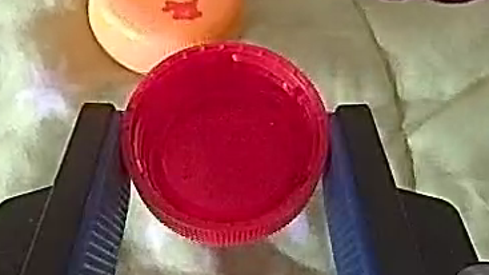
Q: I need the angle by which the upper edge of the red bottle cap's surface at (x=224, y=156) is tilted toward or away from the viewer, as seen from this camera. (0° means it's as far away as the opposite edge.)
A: Away by 12°
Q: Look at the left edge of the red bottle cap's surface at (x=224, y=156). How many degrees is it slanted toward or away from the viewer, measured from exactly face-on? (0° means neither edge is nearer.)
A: Toward by 7°
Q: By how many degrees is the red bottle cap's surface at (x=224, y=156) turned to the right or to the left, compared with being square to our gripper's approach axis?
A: Right by 9°
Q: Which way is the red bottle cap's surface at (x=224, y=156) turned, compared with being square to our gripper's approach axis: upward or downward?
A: Up
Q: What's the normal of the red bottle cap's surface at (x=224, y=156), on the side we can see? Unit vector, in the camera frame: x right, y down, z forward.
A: x=0.14, y=-0.23, z=-0.96
